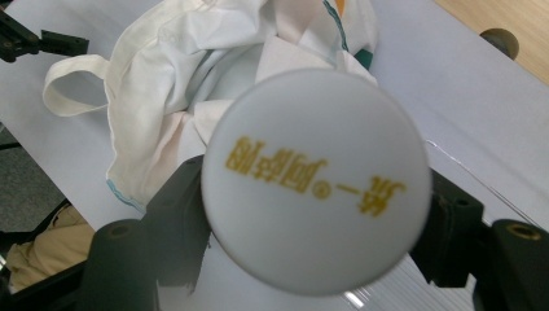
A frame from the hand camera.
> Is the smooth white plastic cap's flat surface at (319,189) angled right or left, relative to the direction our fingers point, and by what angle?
3° left
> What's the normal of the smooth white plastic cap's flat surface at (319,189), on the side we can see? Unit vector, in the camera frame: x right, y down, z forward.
[-0.03, -0.11, -0.99]
